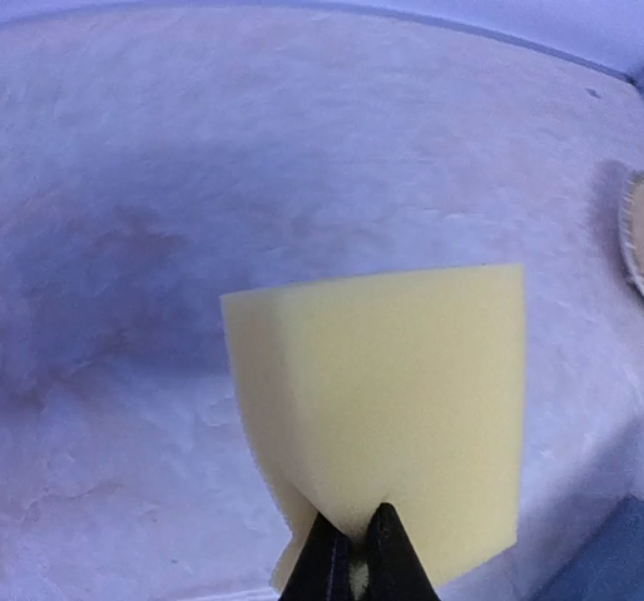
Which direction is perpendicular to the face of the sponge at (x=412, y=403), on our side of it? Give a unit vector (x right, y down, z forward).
(0.43, 0.01, -0.90)
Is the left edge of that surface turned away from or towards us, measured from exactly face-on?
Towards us
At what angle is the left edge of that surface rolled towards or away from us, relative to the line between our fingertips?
Towards us by 30 degrees
